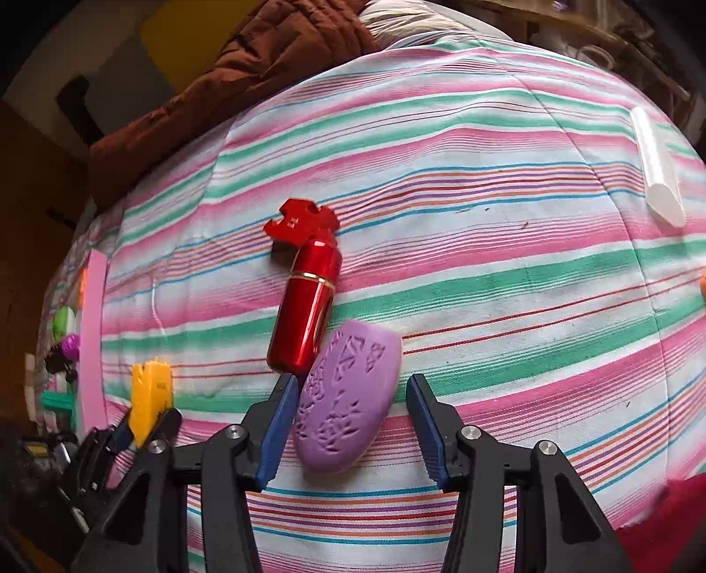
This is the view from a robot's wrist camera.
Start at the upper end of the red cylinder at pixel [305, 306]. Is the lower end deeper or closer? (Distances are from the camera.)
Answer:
closer
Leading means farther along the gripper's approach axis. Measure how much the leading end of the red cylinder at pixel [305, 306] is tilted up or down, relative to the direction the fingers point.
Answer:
61 degrees up
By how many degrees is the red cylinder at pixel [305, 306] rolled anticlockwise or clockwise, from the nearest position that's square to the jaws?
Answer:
14 degrees clockwise
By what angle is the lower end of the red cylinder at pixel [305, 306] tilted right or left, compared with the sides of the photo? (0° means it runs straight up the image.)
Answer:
15 degrees left
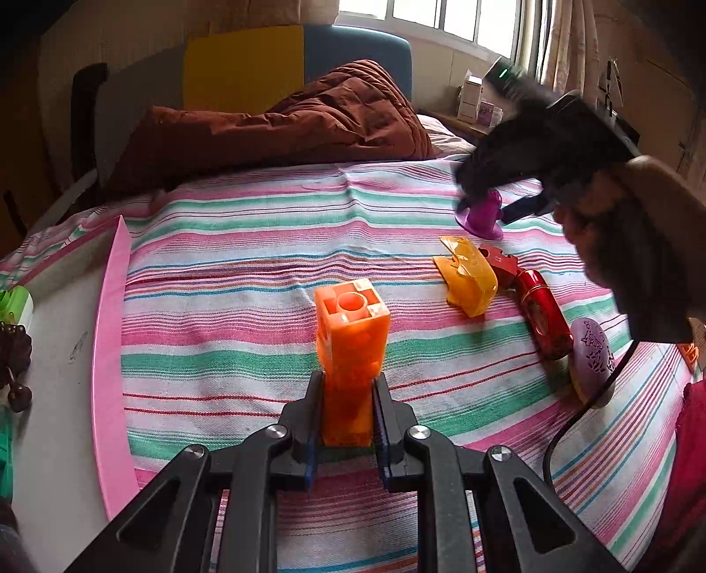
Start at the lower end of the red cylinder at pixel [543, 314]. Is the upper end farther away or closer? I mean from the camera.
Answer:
farther away
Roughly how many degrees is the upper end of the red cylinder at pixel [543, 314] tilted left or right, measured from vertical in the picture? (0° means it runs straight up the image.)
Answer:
23 degrees left
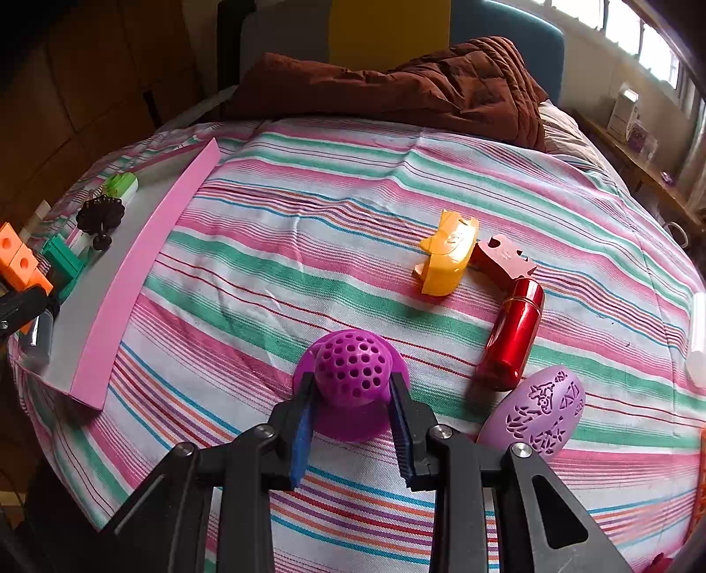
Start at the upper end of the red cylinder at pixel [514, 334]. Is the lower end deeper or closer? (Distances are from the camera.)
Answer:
closer
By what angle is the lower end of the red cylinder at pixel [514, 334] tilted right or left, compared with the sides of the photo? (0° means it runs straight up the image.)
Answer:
21 degrees left
